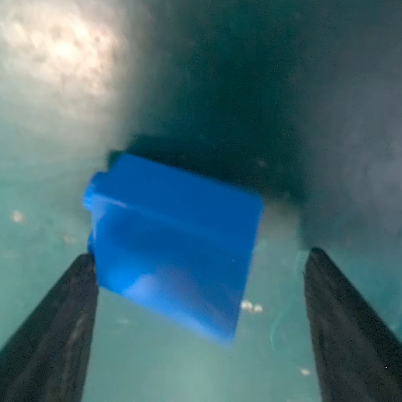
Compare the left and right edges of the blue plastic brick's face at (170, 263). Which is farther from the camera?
the left edge
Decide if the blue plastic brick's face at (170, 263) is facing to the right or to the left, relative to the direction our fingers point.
to the left
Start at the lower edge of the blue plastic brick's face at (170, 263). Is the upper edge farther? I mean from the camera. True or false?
false
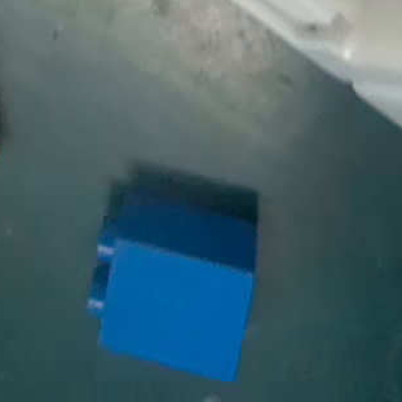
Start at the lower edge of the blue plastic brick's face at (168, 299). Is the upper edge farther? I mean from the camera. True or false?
false
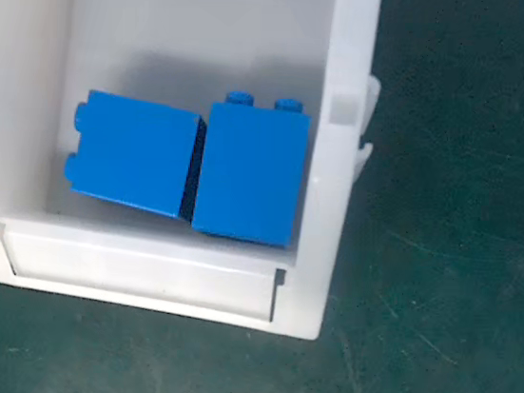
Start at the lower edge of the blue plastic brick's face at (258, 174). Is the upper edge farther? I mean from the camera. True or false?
true
